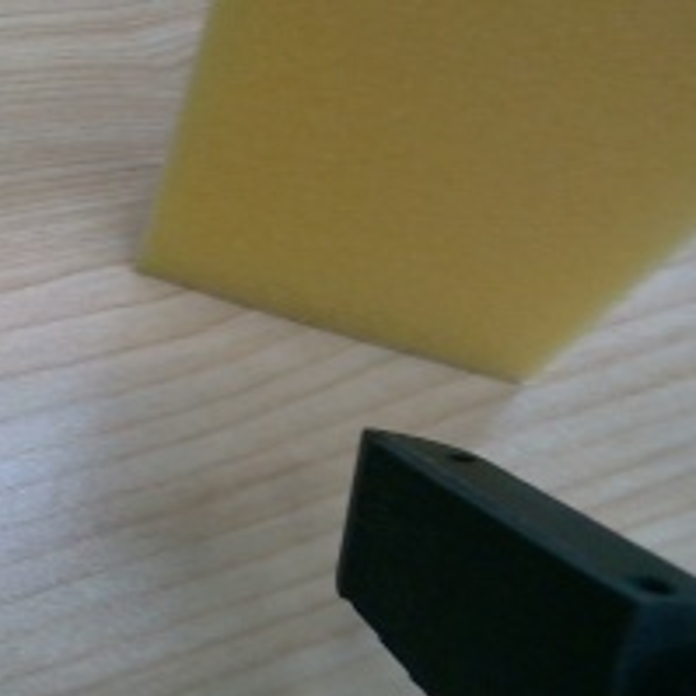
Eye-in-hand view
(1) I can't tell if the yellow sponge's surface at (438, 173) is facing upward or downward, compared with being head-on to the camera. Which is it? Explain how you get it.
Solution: Normal (right, down, forward): x=-0.08, y=0.75, z=-0.65
Result: down
